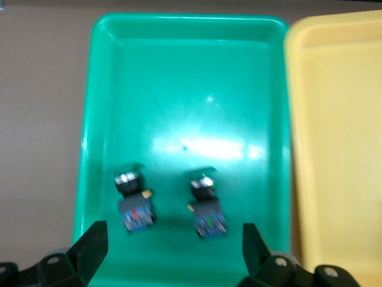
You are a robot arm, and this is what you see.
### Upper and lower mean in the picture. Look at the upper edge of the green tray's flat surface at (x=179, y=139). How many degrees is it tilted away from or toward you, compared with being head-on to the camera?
away from me by 6°

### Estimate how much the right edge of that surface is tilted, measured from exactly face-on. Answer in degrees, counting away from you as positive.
-6

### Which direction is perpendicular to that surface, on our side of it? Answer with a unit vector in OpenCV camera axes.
(-0.06, -0.09, -0.99)

